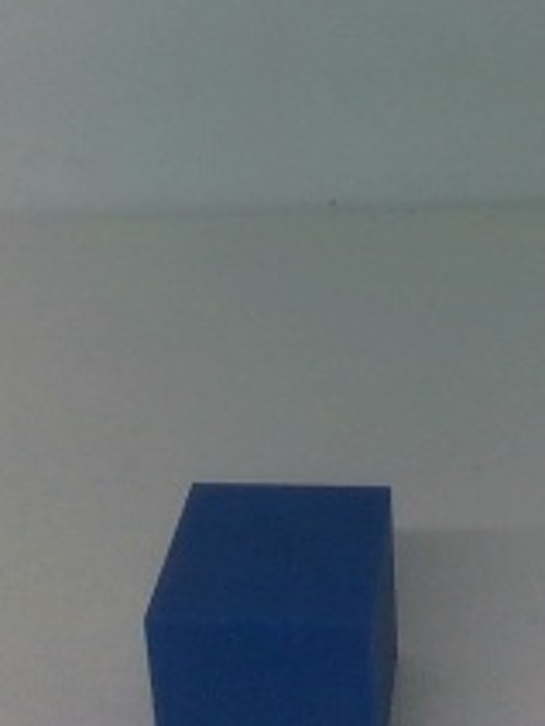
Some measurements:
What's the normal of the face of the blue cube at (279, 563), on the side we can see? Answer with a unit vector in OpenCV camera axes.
(-0.07, -0.86, -0.51)
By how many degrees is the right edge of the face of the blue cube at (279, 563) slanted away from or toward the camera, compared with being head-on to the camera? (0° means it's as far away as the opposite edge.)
Toward by 6°
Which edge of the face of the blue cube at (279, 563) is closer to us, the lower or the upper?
Lower
